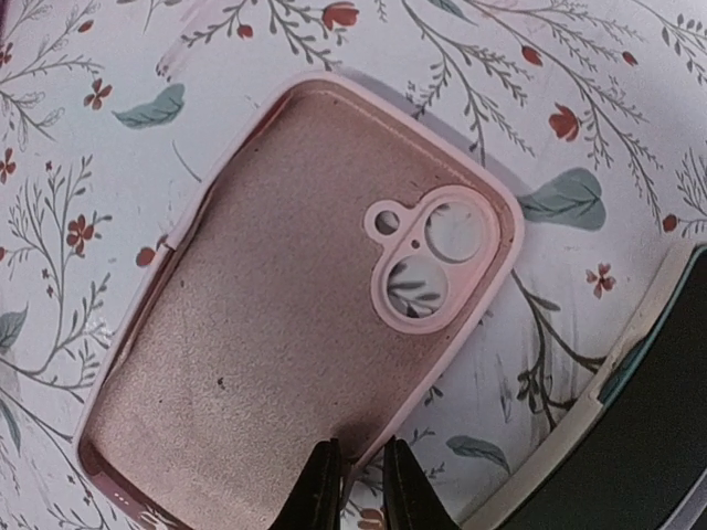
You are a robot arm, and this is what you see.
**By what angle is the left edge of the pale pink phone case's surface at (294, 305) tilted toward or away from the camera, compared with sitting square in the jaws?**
away by 1°

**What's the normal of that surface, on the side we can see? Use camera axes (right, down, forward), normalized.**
[-0.02, -0.01, -1.00]

